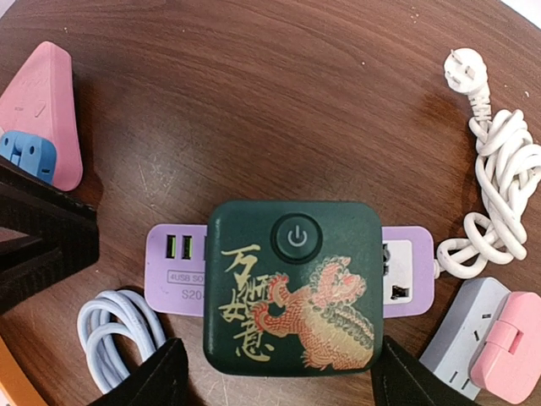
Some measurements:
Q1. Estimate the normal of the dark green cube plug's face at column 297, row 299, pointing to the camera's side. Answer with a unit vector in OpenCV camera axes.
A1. (-0.03, -0.26, -0.97)

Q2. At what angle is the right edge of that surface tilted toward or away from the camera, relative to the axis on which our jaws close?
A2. 0 degrees

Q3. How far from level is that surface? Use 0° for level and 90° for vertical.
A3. 3 degrees

